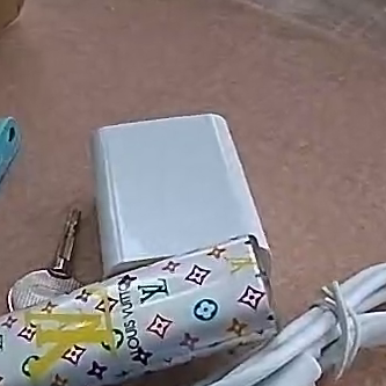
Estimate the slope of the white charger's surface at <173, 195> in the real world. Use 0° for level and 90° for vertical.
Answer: 0 degrees
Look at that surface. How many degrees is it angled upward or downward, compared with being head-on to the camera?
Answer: 46 degrees upward
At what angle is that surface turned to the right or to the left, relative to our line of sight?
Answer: 3 degrees to the left
